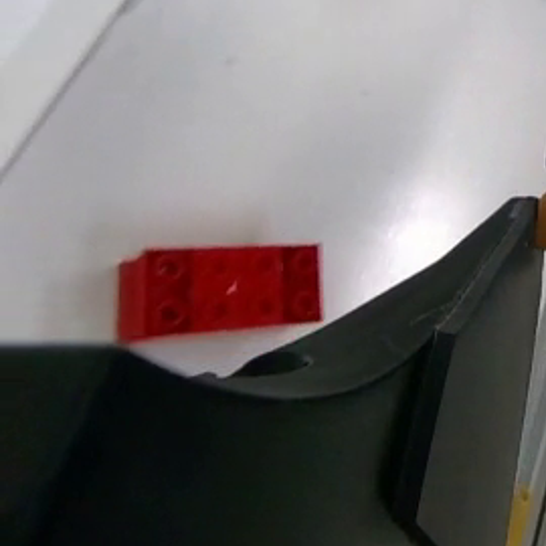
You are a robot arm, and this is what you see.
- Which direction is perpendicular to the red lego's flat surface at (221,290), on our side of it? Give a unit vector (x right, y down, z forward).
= (0.33, -0.11, -0.94)
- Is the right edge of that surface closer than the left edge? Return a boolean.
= false
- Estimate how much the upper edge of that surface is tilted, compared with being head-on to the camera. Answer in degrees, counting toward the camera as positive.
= -6
